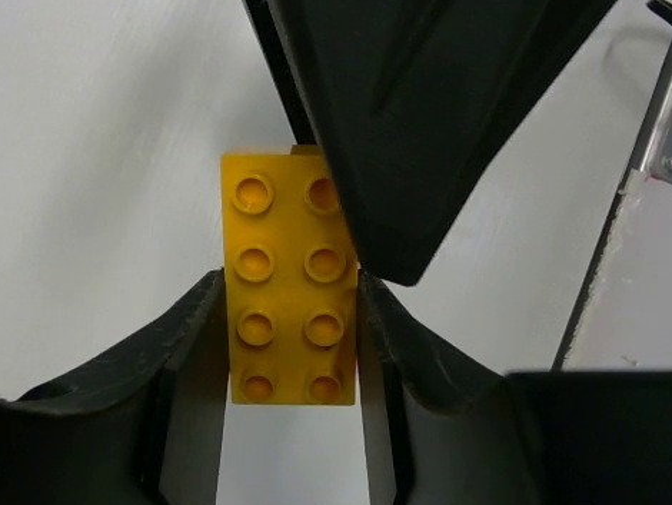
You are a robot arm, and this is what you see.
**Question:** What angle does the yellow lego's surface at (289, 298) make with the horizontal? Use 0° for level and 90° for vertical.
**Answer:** 16°

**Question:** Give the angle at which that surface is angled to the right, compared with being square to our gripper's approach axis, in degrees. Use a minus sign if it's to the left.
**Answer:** 1

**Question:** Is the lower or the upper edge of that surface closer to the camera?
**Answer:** The upper edge

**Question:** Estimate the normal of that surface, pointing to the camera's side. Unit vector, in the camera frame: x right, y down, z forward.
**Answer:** [0.05, 0.30, -0.95]

